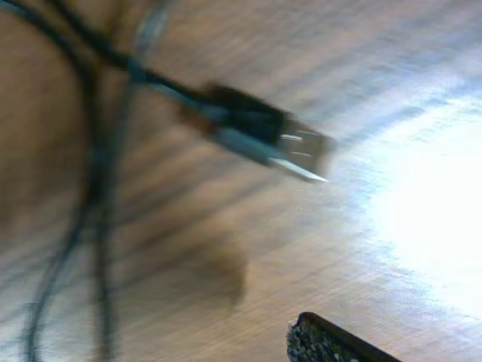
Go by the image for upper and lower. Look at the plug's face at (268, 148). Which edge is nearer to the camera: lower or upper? the upper edge
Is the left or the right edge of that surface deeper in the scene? the right edge
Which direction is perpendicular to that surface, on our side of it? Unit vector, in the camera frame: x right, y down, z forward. (0.24, 0.30, -0.92)
